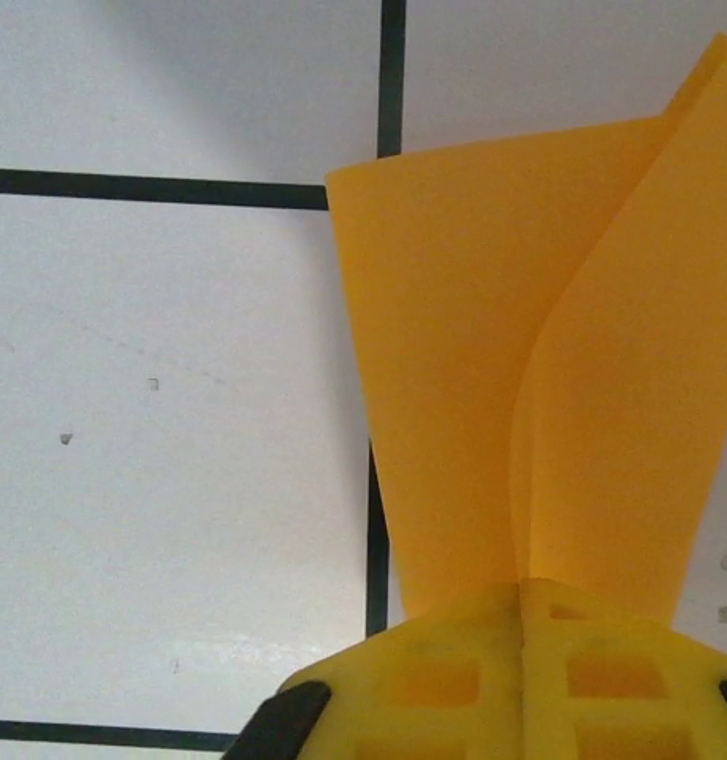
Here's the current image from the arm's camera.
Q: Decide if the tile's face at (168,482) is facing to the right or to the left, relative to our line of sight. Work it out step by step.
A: Normal (right, down, forward): [-0.23, 0.13, -0.96]
Result: left
